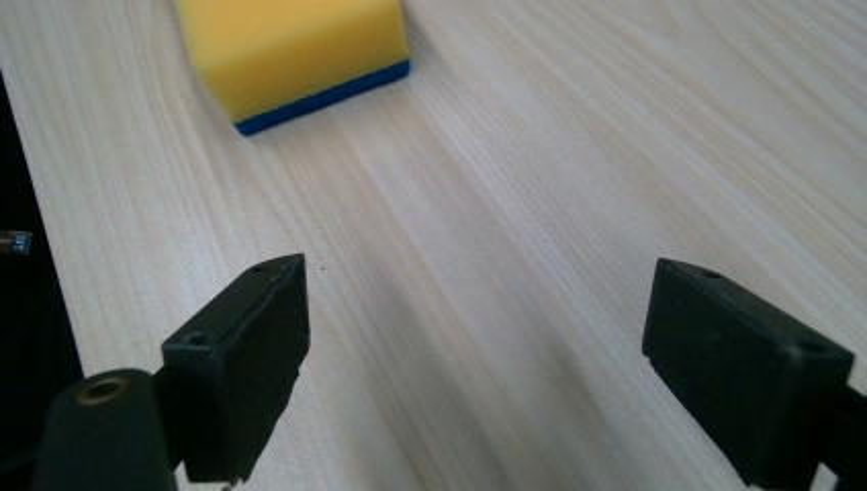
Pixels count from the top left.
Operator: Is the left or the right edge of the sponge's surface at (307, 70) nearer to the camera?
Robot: The left edge
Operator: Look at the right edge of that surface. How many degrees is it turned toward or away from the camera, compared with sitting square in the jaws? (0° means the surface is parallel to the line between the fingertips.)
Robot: Away from the camera by 23°
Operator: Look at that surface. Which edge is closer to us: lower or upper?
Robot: The upper edge
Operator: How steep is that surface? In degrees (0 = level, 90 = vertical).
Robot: 88°
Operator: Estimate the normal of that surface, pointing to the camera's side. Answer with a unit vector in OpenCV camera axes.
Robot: [0.39, 0.83, -0.39]
